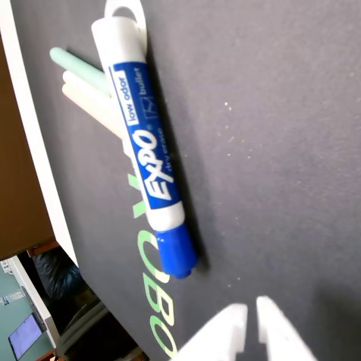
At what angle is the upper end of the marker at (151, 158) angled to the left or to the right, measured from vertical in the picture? 15° left
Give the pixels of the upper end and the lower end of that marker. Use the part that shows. (113, 16) and (182, 277)
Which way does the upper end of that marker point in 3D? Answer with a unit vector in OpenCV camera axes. x=-0.23, y=-0.96, z=-0.17
